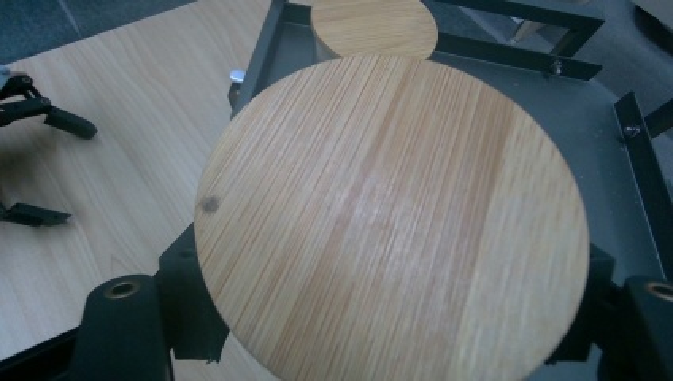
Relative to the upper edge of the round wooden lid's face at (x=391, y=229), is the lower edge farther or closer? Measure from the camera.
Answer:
Closer.
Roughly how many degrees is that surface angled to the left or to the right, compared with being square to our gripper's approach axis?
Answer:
Left by 1°.
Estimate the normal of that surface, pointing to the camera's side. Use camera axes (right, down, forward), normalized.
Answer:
(-0.01, -0.40, -0.92)
